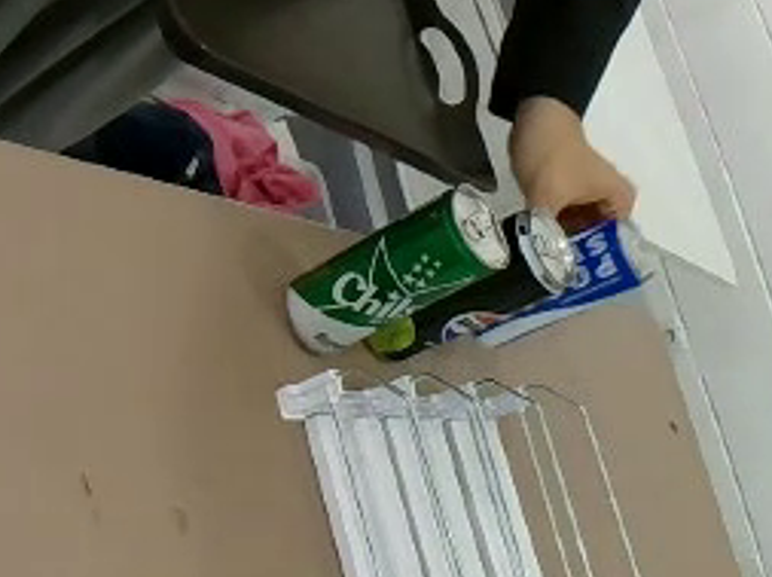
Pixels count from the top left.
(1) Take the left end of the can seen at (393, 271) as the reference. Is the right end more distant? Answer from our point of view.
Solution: nope
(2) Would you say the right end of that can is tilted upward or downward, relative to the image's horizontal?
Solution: up
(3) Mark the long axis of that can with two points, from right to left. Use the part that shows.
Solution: (493, 214) and (294, 330)
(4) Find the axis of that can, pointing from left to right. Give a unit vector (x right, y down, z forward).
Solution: x=0.76, y=-0.43, z=-0.49
